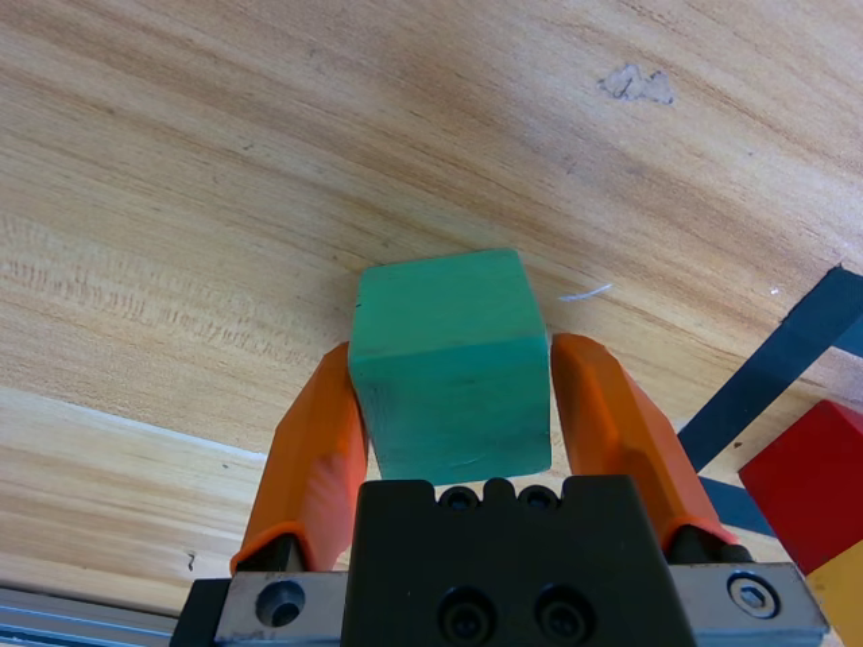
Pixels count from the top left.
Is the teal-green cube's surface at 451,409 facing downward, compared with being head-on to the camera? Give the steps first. Normal (right, down, forward): [0.03, 0.50, -0.87]
Result: Yes
